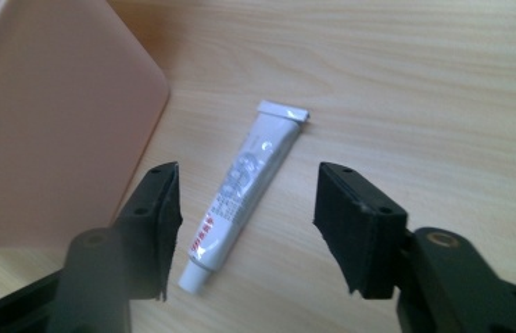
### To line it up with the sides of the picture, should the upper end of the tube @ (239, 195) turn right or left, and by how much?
Turn it left by 28°

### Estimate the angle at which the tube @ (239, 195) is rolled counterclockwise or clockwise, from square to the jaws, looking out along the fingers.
Clockwise by 32°

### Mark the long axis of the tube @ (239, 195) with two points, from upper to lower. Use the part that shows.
(290, 102) and (187, 291)

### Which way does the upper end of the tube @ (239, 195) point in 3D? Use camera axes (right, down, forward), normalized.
x=0.46, y=-0.86, z=0.23

